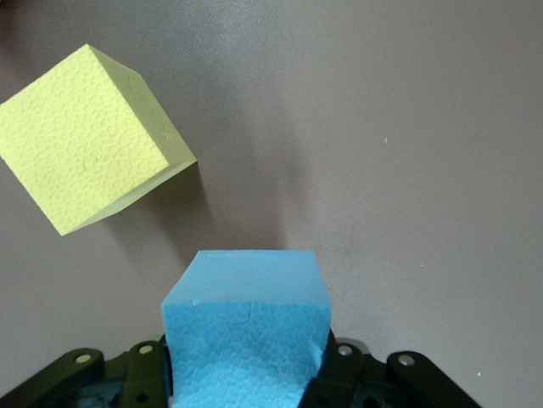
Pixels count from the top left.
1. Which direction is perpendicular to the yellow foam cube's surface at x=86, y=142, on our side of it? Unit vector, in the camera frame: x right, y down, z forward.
x=0.04, y=0.16, z=-0.99
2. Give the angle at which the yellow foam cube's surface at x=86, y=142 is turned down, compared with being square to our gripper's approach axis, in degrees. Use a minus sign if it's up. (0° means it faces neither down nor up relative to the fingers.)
5
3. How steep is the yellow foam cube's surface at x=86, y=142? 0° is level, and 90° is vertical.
1 degree
